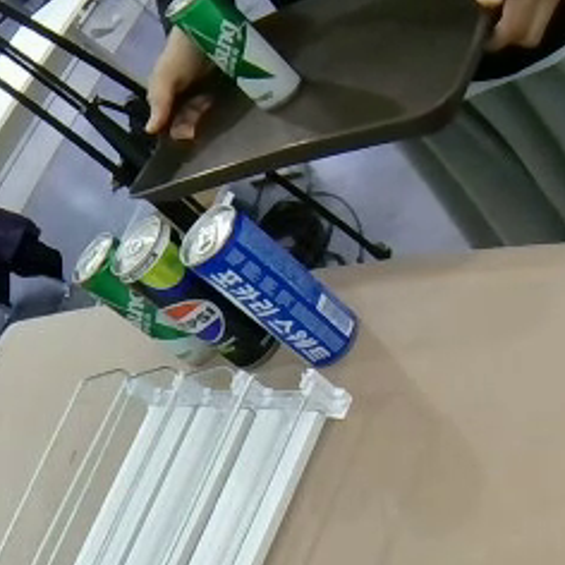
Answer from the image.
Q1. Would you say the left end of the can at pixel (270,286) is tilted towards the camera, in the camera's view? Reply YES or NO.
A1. YES

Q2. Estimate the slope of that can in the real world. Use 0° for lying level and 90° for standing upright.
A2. 89 degrees.

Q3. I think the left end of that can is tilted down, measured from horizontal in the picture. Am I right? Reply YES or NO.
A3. NO

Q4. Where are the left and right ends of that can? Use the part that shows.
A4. (193,223) and (346,351)

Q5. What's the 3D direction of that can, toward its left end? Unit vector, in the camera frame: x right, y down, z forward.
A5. [-0.66, -0.56, -0.50]

